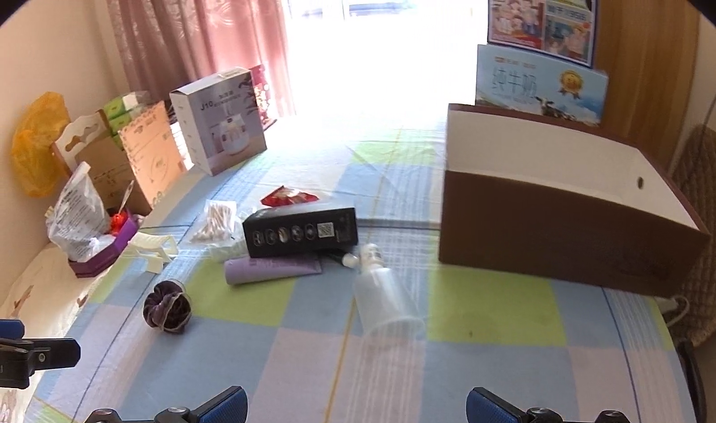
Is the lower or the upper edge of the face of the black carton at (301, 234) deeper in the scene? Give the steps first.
Normal (right, down, forward): [0.02, 0.14, -0.99]
Result: The lower edge.
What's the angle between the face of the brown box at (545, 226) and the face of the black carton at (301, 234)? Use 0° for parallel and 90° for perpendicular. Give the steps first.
Normal (right, down, forward): [-0.24, 0.59, -0.77]
Other normal: [0.02, 0.14, -0.99]
Result: 33 deg.
